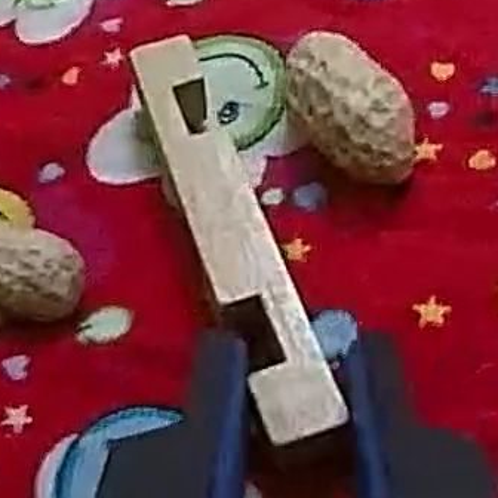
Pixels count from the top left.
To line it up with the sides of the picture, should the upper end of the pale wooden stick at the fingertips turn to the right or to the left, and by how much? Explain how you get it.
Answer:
Ends: upper column 152, row 41; lower column 322, row 436
Result: Turn it 23 deg right
